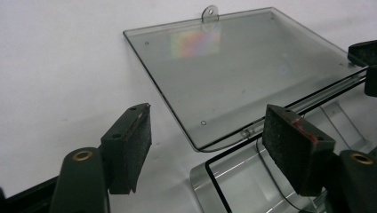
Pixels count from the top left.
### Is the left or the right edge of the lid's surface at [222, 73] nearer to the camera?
The left edge.

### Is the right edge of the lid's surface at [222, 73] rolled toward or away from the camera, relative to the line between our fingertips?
Away from the camera.

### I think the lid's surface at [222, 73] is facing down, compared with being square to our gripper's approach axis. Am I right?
No.

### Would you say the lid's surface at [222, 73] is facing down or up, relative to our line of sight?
Up.

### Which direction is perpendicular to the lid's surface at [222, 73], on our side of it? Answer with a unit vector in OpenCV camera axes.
(0.25, -0.40, -0.88)

